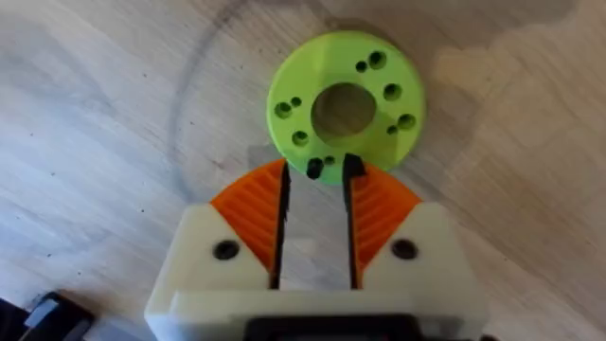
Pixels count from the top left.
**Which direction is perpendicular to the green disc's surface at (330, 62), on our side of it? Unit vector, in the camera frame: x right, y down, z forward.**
x=-0.06, y=0.39, z=-0.92

